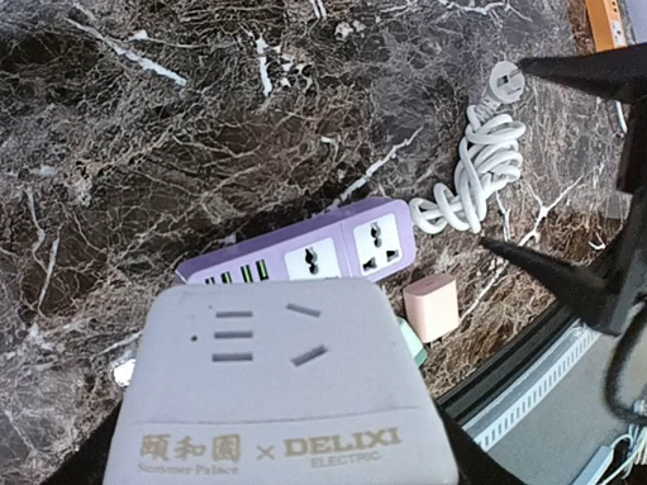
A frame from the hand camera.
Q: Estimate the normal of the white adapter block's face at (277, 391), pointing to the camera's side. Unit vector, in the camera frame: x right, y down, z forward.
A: x=0.04, y=-0.84, z=-0.55
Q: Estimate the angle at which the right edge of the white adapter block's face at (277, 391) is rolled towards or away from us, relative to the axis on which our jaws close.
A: 0°
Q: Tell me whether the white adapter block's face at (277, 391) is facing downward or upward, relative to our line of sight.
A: Upward
